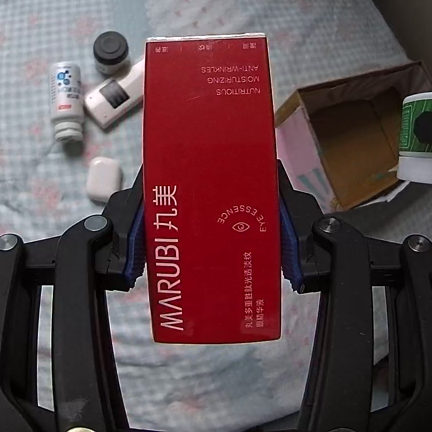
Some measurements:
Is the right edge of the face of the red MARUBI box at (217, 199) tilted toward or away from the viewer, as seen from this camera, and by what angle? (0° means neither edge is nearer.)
2 degrees away from the viewer
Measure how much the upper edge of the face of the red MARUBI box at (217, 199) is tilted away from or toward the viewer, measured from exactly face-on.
5 degrees toward the viewer
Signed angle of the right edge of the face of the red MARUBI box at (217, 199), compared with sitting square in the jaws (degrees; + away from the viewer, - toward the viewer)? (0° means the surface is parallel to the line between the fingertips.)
1
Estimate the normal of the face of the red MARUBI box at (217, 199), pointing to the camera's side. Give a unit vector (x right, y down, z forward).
x=0.03, y=0.14, z=-0.99
